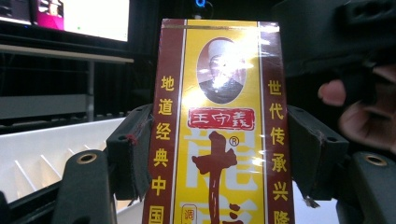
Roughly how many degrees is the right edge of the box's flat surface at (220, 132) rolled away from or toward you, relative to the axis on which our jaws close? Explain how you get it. Normal (right, down, forward): [-0.04, -0.26, -0.96]
Line between the fingertips: [1.00, 0.00, 0.00]
Result: 2 degrees toward
